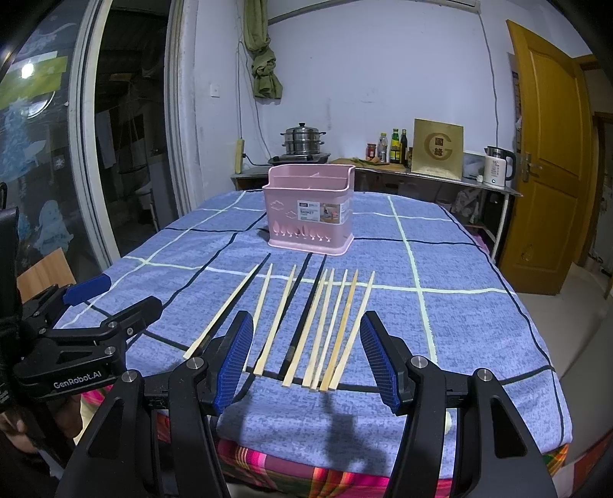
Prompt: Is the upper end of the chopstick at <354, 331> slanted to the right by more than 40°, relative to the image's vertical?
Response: no

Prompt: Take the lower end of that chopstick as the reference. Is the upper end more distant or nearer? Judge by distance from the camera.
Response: more distant

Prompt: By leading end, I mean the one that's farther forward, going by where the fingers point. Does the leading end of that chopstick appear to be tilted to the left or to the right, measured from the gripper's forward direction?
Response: right

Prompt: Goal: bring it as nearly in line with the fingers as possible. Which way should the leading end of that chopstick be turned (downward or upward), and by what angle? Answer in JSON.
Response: {"turn": "down", "degrees": 15}

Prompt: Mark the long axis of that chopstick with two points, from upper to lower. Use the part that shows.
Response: <374, 271> and <331, 390>

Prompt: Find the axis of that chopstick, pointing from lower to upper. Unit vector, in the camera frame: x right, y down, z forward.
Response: (0.39, -0.43, 0.82)

